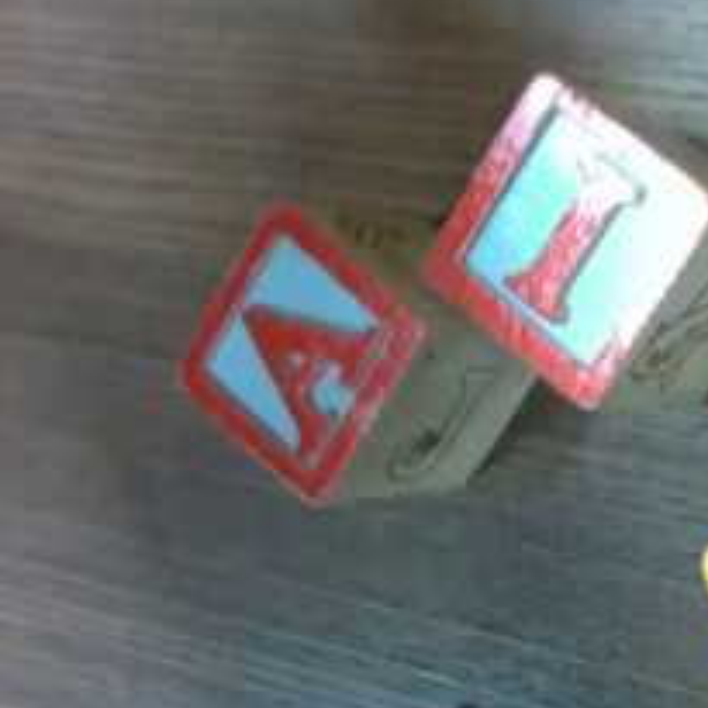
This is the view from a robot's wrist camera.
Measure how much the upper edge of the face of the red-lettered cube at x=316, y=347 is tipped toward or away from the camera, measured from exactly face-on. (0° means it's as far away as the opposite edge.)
Away from the camera by 2°.
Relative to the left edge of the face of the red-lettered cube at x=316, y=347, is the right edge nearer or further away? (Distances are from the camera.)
Nearer.
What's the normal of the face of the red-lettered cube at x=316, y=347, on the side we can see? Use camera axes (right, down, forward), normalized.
x=-0.67, y=-0.02, z=-0.74
